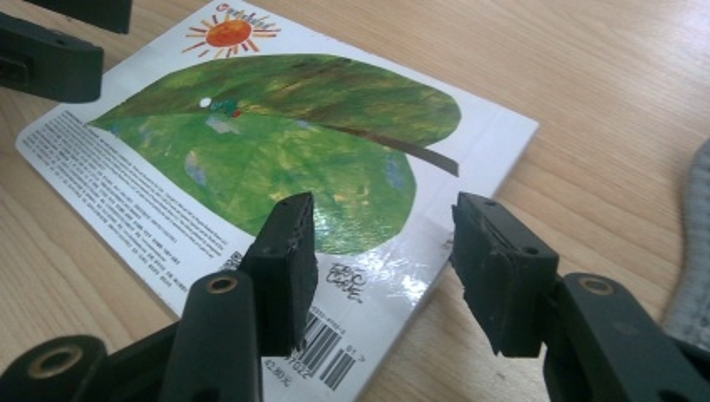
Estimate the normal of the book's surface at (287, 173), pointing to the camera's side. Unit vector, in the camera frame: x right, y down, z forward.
[-0.09, -0.52, -0.85]

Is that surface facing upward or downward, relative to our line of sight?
Upward.

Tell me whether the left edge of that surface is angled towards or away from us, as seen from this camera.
Away from us.

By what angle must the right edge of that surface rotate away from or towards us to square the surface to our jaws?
Turn it 6° away from us.

